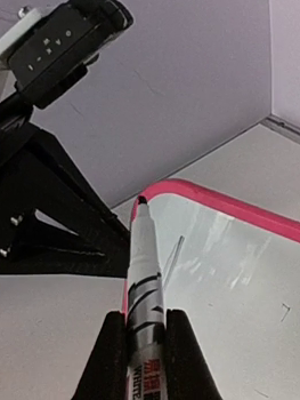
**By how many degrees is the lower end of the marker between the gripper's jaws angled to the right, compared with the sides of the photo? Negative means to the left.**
1

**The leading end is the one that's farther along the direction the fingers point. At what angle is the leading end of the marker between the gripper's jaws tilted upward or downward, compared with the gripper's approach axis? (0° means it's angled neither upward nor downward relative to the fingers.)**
downward by 6°

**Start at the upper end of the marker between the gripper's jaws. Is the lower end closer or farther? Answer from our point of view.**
closer

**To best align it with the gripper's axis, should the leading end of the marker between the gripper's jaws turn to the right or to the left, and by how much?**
turn it to the right by 1°

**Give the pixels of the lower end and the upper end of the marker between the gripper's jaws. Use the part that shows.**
(x=147, y=399) and (x=143, y=197)

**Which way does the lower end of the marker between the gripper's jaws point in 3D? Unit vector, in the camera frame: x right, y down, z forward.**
[0.02, 0.51, -0.86]

